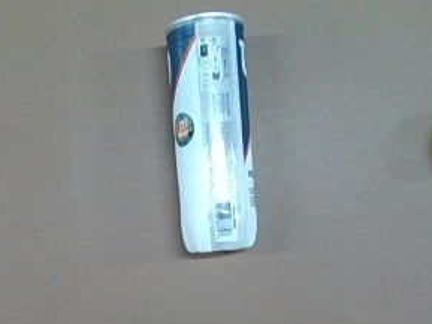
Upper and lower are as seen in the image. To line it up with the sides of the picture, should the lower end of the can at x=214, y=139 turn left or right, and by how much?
Turn it left by 2 deg
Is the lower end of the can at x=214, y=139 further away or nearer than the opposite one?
Nearer
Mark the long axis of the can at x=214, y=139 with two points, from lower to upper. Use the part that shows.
x=218, y=251 and x=209, y=12
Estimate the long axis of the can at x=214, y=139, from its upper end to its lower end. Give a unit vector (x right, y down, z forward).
x=0.05, y=0.99, z=-0.11
